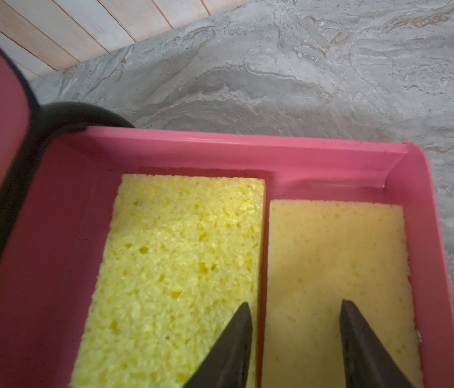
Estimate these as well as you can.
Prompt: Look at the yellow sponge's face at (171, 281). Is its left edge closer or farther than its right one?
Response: Farther.

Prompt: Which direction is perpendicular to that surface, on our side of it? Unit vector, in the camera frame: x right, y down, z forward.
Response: x=-0.28, y=-0.34, z=-0.90

